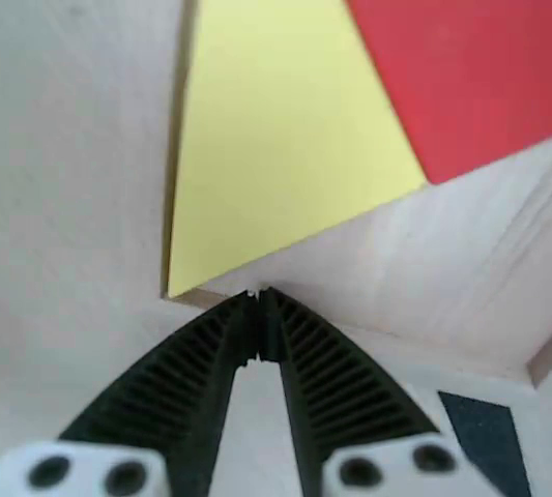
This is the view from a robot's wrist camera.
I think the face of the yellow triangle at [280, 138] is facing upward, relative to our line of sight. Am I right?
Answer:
No.
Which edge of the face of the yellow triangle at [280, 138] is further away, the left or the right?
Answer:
The left edge.
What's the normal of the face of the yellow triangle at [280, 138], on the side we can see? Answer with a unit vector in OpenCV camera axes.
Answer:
x=-0.14, y=0.61, z=-0.78
